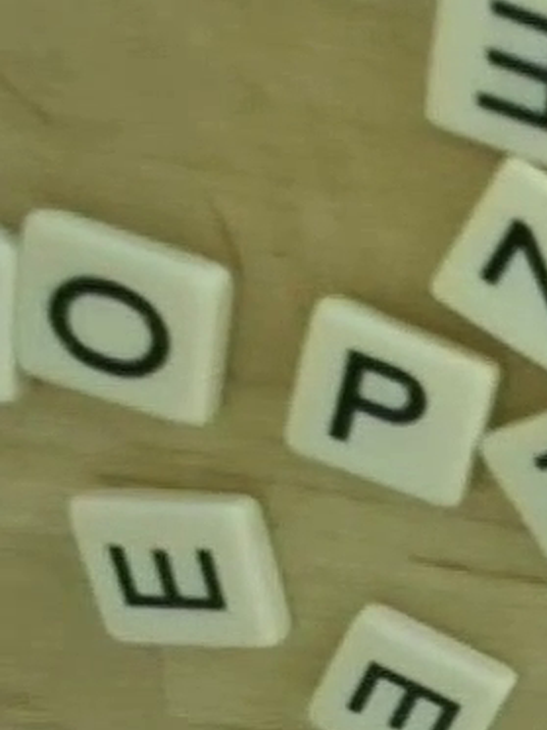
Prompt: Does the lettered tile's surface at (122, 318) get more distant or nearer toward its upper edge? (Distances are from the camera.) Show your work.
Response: Normal (right, down, forward): (-0.48, 0.34, -0.81)
Result: Nearer

